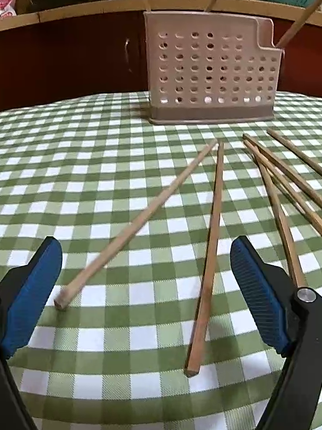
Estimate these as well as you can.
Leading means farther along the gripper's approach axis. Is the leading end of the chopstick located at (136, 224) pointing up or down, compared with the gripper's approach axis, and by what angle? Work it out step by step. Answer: Ends: upper (216, 139); lower (54, 305)
Axis, lower to upper (right, down, forward): x=0.52, y=-0.58, z=0.63
Fingers: x=-0.06, y=-0.42, z=0.91
Result: 19° up
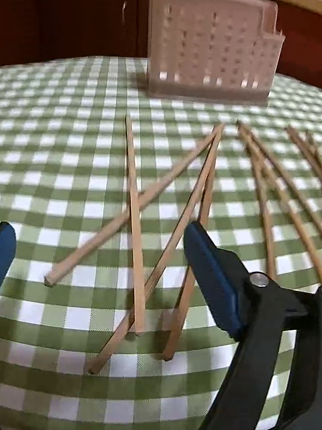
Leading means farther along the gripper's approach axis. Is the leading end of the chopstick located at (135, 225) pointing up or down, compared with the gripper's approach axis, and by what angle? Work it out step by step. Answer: Ends: upper (127, 115); lower (140, 333)
Axis, lower to upper (right, down, forward): x=-0.12, y=-0.77, z=0.63
Fingers: x=-0.22, y=-0.46, z=0.86
Result: 23° up
